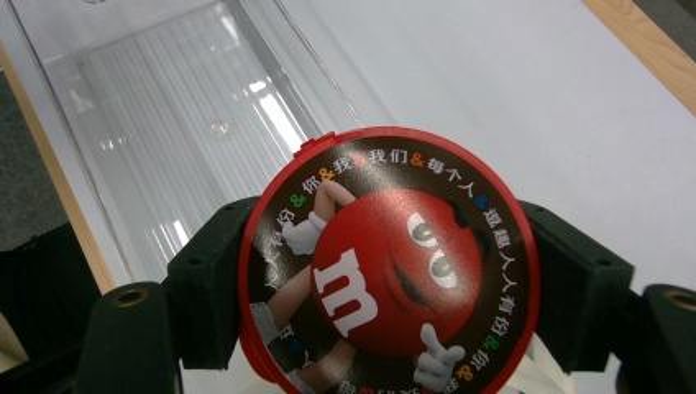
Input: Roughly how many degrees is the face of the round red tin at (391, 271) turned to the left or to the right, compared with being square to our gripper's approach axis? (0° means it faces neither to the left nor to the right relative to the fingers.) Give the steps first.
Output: Normal (right, down, forward): (0.00, -0.05, -1.00)
Fingers: (-0.01, -0.31, 0.95)
Result: 1 degree left
